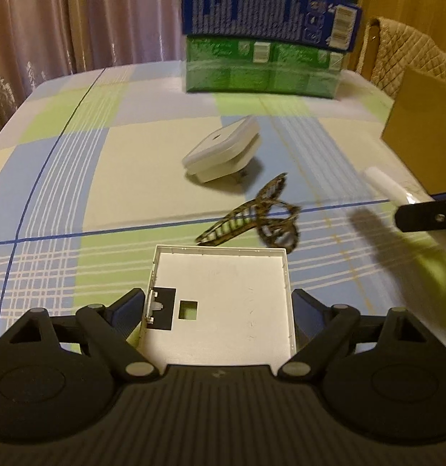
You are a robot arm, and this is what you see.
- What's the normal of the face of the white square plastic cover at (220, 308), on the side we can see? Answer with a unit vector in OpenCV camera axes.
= x=-0.02, y=-0.56, z=-0.83
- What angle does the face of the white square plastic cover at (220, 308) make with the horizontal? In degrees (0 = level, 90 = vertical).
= 6 degrees.
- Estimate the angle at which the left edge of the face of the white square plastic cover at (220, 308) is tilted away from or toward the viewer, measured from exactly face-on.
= 2 degrees away from the viewer.
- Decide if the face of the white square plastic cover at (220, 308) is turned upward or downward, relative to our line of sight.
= Upward.
